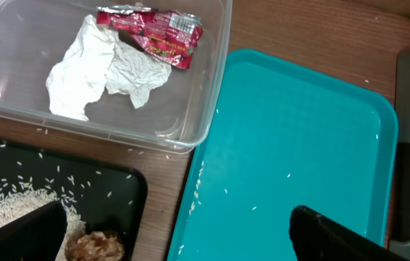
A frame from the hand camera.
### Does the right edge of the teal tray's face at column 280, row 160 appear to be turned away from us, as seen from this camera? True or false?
True

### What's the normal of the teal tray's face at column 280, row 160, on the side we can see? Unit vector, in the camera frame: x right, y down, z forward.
[0.25, -0.13, -0.96]

